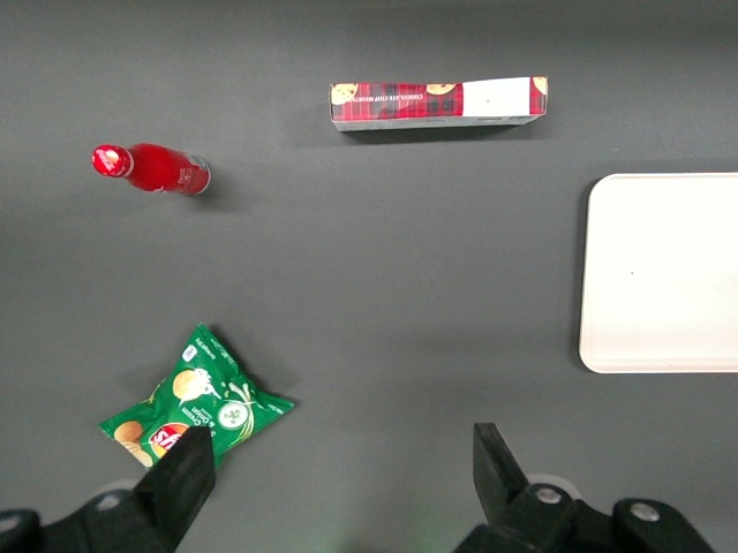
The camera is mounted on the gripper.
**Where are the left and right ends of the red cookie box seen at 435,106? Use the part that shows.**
330,109 and 546,102

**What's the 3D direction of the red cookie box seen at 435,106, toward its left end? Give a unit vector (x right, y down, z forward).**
x=-1.00, y=0.05, z=-0.03

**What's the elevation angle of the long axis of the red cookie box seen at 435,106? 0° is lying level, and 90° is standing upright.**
3 degrees

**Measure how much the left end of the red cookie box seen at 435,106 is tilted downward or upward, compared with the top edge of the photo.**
2 degrees downward

